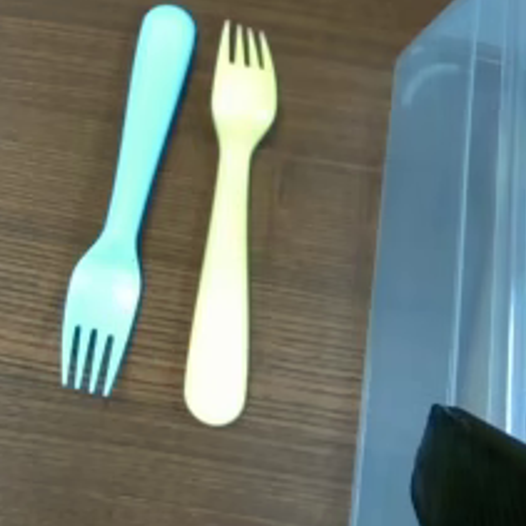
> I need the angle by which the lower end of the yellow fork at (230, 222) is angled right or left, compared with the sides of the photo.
left by 5 degrees
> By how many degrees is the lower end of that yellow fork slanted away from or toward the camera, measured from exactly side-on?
toward by 16 degrees
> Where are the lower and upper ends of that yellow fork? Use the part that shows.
(210, 425) and (248, 24)
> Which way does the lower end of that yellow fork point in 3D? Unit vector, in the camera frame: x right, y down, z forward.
(-0.09, 0.97, -0.22)
